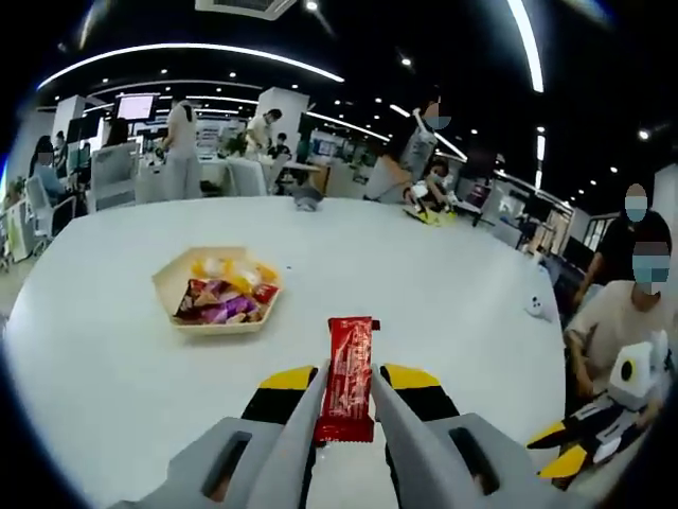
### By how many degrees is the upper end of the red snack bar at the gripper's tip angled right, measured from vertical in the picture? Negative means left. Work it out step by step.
Ends: upper column 353, row 316; lower column 344, row 444
Result: 4

